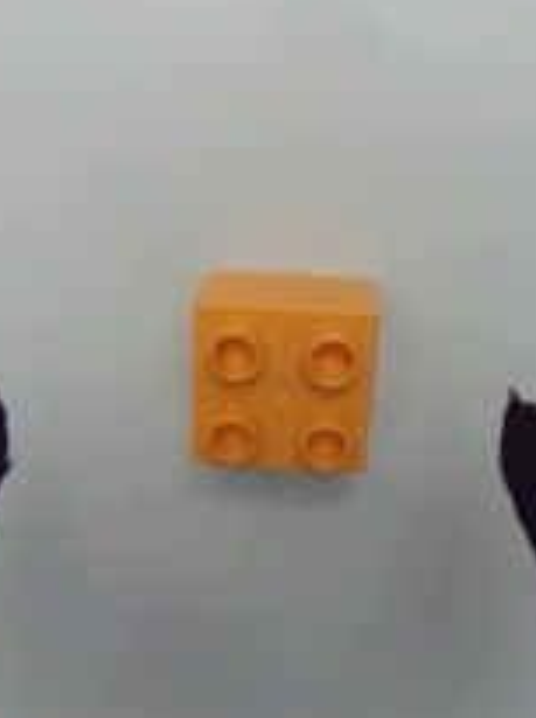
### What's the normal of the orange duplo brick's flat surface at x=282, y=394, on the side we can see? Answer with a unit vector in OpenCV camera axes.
[-0.09, 0.38, -0.92]

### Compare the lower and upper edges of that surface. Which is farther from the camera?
Lower

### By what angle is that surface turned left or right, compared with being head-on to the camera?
5 degrees left

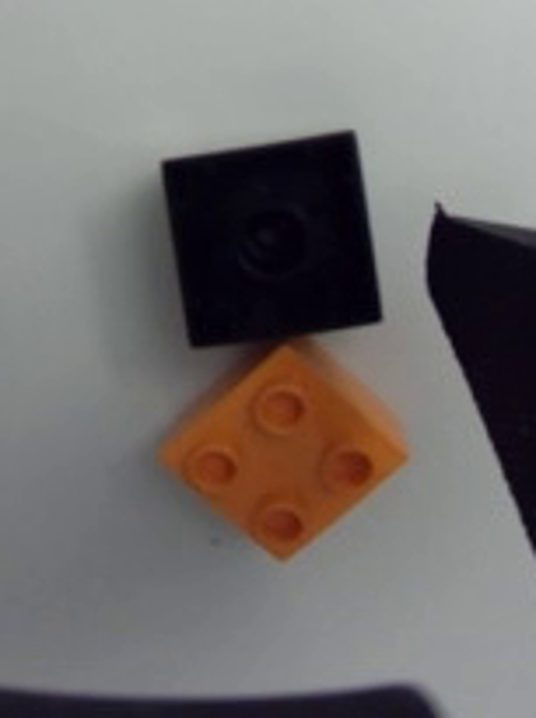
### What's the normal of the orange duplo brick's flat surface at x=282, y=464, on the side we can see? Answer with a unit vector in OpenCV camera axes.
[-0.08, 0.26, -0.96]

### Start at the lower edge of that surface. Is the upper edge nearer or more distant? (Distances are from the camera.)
Nearer

